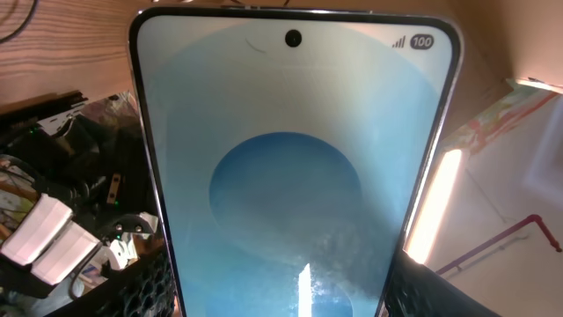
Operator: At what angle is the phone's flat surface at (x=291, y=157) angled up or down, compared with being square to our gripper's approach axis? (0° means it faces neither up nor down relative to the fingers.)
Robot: Up by 1°
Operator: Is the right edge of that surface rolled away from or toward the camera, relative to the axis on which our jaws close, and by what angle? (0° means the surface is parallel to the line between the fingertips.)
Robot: Toward by 1°
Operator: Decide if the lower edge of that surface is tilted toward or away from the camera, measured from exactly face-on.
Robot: Away
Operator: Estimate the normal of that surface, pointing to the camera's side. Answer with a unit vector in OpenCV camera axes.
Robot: x=-0.02, y=0.41, z=-0.91
